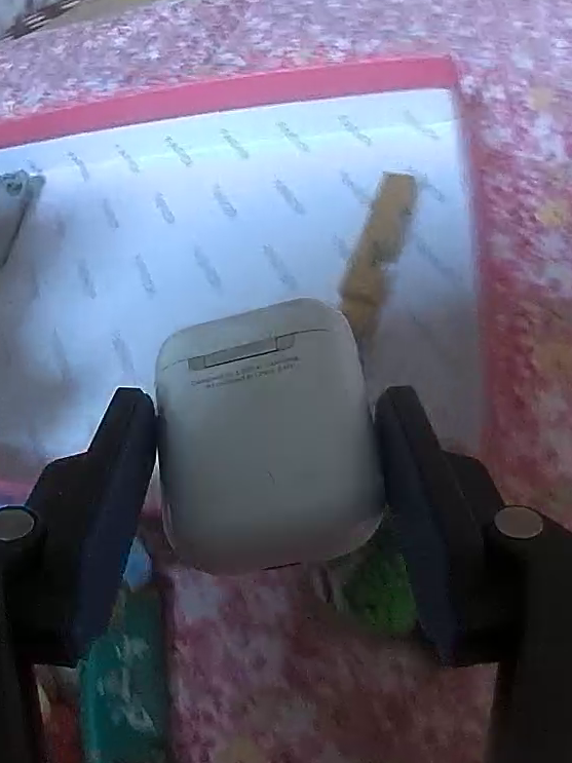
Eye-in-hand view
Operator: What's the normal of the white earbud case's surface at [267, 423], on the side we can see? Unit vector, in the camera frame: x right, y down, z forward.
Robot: [-0.14, -0.34, -0.93]
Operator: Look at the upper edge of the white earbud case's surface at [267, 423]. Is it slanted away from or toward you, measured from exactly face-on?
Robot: Away from me.
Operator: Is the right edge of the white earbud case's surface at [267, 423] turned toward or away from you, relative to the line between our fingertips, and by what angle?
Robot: 10° toward me.
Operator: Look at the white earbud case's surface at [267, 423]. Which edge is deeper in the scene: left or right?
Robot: The left edge.
